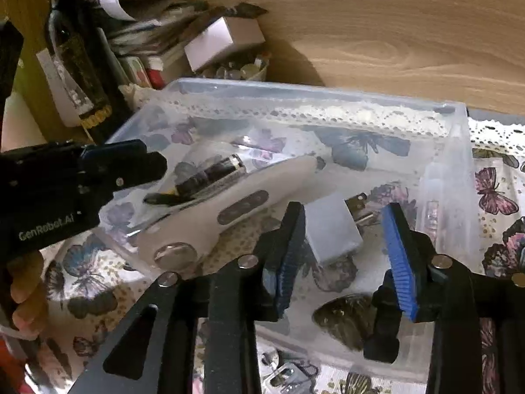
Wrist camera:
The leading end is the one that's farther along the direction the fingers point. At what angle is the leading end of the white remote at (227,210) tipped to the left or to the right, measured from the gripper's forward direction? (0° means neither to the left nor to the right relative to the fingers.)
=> Right by 47 deg.
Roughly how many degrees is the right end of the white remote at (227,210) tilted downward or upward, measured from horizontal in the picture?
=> Up by 32 deg.
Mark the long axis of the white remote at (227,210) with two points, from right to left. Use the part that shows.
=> (314,156) and (142,263)
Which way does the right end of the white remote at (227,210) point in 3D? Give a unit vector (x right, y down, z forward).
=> (0.82, -0.52, 0.23)
